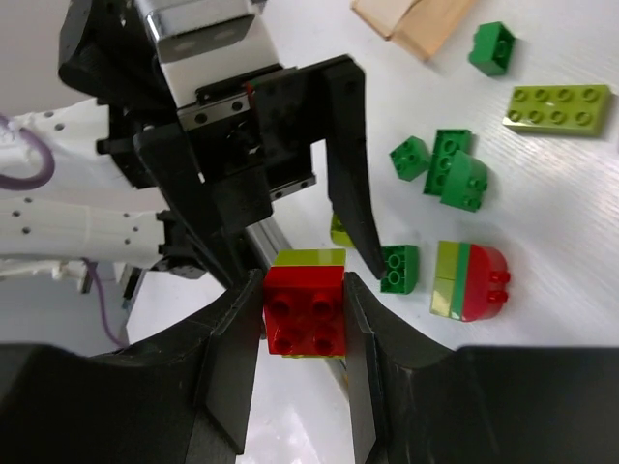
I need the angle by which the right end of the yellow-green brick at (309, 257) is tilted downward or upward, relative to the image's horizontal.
0 degrees
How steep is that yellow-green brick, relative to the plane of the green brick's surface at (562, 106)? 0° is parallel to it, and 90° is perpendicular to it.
46 degrees
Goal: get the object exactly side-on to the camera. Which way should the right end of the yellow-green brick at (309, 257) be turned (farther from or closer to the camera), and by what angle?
Turn it farther from the camera by 3 degrees
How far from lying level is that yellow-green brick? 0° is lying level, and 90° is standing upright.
46 degrees
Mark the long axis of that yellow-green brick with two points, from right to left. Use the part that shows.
(345, 257) and (273, 257)
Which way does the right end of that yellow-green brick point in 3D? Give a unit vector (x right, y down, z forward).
x=1.00, y=0.00, z=-0.05
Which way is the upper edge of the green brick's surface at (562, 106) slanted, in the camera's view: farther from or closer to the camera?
Farther
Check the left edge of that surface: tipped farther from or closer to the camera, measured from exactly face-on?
Farther
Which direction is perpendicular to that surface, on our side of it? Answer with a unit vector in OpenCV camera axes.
x=-0.75, y=-0.10, z=-0.65
